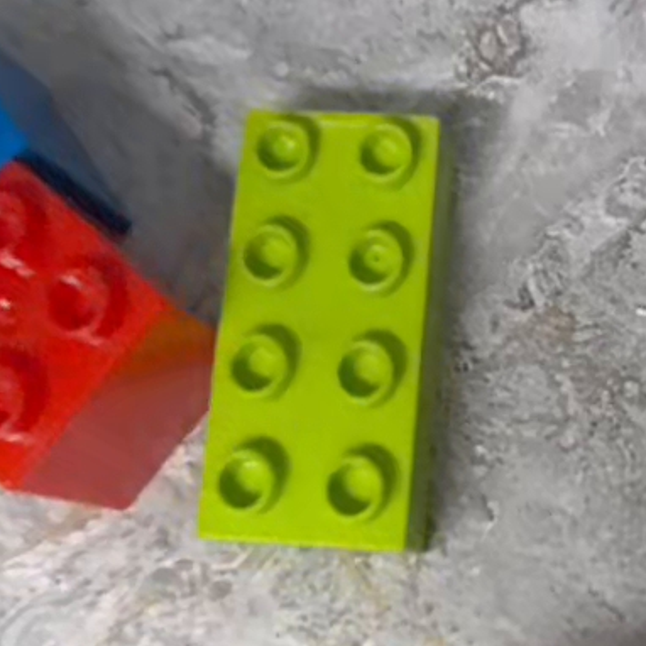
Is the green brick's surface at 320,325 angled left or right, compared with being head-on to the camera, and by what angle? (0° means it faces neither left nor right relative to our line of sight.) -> 14° left
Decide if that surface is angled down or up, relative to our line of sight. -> up
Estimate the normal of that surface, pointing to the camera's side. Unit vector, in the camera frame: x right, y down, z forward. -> (-0.23, -0.24, -0.94)
